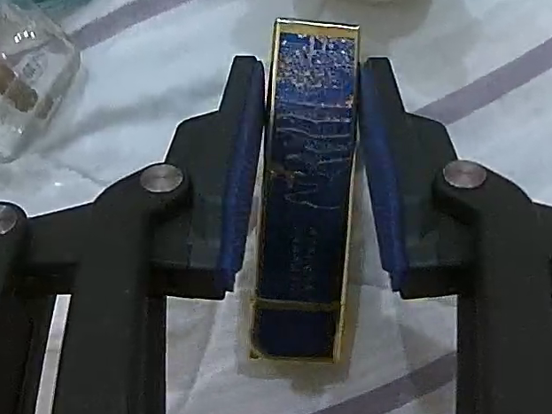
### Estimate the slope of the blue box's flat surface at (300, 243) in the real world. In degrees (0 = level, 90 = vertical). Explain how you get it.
Normal (right, down, forward): [-0.07, 0.04, -1.00]
Up: [-0.15, -0.10, -0.98]
Result: 9 degrees

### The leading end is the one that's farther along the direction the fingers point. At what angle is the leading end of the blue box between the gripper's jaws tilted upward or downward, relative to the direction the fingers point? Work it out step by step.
Ends: upper (318, 21); lower (298, 360)
Axis, lower to upper (right, down, forward): [0.07, -1.00, -0.04]
Fingers: [0.05, -0.68, 0.73]
Result: Upward by 49 degrees

